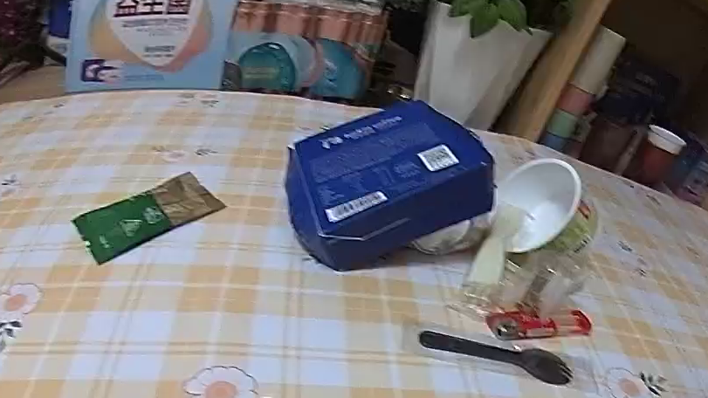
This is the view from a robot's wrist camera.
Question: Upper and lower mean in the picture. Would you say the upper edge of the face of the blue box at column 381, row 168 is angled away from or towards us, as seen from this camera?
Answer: away

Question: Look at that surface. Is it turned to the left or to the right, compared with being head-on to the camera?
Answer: left

